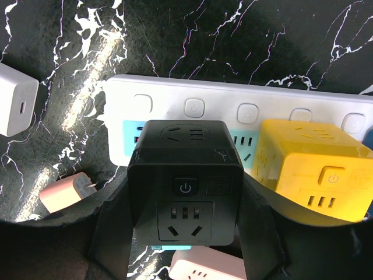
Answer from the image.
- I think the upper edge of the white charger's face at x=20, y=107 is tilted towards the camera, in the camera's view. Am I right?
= yes
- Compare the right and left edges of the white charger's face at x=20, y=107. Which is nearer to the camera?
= left
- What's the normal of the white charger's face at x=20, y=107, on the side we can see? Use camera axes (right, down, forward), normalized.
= x=0.90, y=0.43, z=0.10
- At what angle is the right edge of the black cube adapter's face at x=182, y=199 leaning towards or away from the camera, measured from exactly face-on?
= 1° towards
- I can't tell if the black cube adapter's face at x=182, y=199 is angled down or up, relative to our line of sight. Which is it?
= down
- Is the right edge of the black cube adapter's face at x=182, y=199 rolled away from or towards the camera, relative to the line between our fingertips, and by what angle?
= 1° away
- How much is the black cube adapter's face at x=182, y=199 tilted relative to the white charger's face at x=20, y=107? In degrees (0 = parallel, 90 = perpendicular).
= 87°
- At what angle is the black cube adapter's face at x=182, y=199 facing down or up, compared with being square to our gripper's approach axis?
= 29° up
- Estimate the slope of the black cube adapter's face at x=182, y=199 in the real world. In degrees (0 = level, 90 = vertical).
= 5°
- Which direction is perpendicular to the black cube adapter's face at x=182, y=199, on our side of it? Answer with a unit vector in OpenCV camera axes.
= x=0.00, y=0.35, z=-0.94
